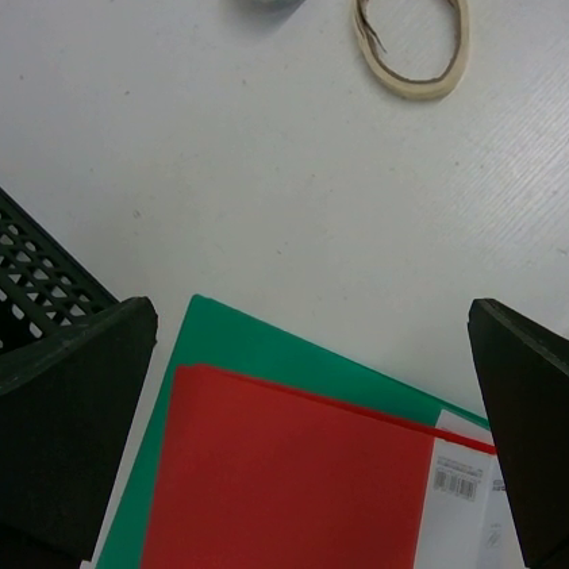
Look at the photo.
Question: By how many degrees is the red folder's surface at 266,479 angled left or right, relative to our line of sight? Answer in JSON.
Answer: {"direction": "left", "degrees": 30}

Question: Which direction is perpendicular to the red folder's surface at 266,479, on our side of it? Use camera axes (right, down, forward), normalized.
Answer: [-0.46, -0.03, -0.88]

